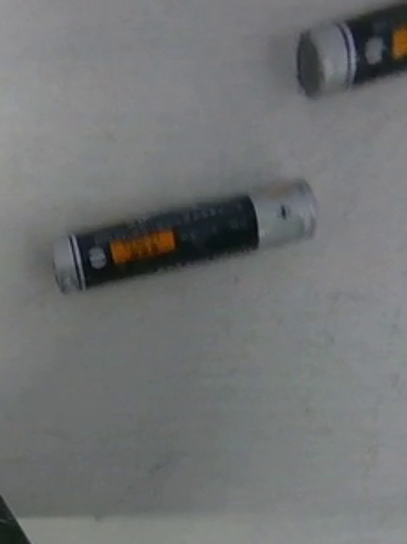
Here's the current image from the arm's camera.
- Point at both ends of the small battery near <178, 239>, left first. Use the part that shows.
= <53, 268> and <317, 207>
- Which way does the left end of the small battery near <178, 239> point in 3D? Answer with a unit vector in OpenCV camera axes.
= (-0.95, 0.19, -0.24)
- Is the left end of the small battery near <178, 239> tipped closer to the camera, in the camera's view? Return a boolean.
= true
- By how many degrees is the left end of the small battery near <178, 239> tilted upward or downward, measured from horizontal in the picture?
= down by 13°
